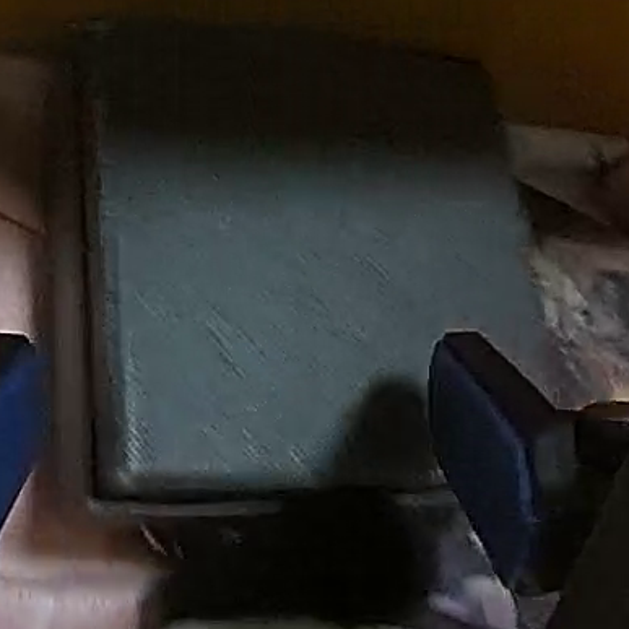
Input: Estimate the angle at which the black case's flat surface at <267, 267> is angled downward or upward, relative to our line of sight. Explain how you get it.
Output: Normal (right, down, forward): x=0.42, y=-0.27, z=-0.86
Result: Up by 19 degrees.
